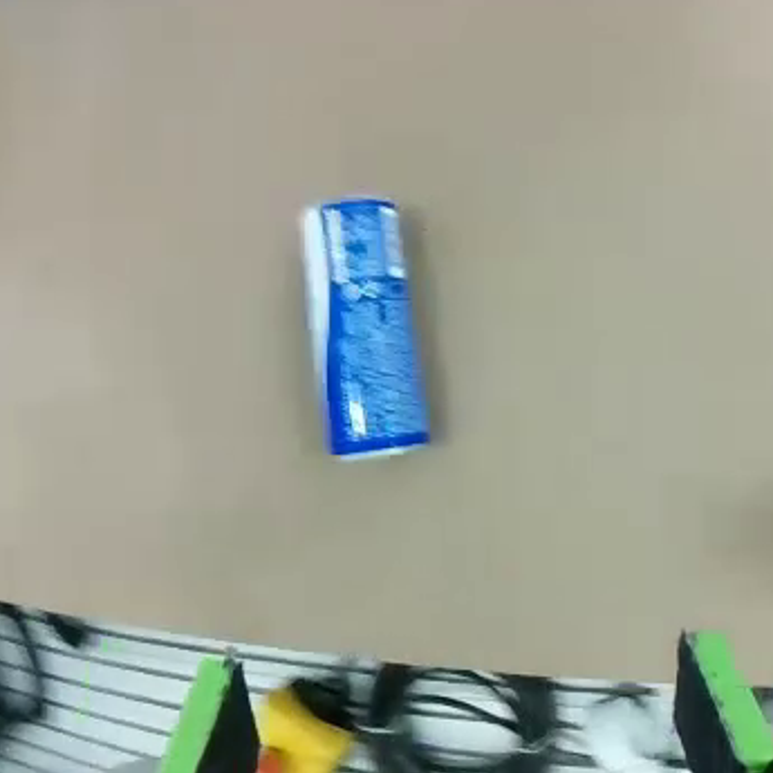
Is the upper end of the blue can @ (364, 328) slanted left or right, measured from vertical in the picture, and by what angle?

left by 6 degrees

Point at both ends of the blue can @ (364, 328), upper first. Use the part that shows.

(351, 200) and (379, 456)

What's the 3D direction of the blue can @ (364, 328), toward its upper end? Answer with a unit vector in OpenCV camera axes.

(-0.11, -0.99, 0.05)

